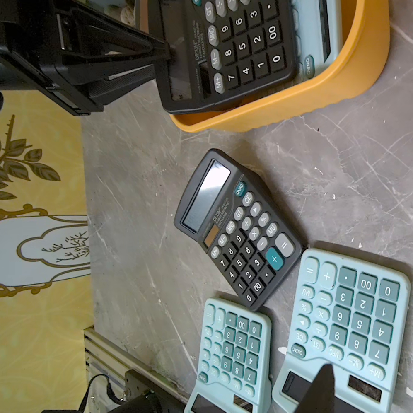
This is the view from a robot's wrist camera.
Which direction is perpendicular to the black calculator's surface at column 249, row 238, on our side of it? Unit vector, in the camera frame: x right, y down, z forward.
[-0.80, 0.13, -0.59]
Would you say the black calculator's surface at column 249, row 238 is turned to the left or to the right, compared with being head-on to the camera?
Left
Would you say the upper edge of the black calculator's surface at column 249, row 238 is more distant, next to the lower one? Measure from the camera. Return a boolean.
False
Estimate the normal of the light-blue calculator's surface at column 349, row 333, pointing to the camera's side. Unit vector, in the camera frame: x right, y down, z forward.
[-0.83, -0.11, -0.54]
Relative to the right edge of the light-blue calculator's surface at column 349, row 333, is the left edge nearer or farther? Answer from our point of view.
Farther
